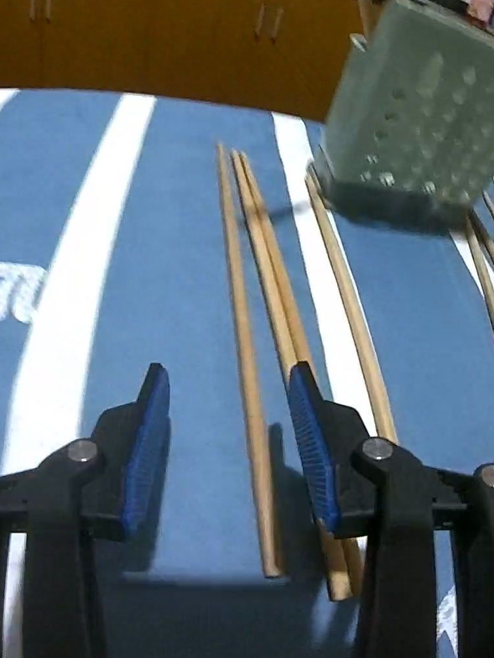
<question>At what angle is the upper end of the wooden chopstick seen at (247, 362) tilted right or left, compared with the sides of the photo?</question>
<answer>7° left</answer>
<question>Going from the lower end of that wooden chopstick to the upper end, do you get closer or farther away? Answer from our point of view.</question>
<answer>Farther away</answer>
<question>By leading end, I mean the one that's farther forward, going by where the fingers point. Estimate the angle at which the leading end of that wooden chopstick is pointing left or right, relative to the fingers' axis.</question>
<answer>6° left</answer>
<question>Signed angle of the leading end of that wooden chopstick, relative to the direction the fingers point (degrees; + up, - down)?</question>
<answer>33</answer>
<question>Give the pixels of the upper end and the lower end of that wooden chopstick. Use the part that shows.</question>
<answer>(219, 144) and (273, 577)</answer>
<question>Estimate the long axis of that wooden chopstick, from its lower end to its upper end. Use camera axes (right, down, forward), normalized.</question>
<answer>[-0.11, -0.83, 0.55]</answer>
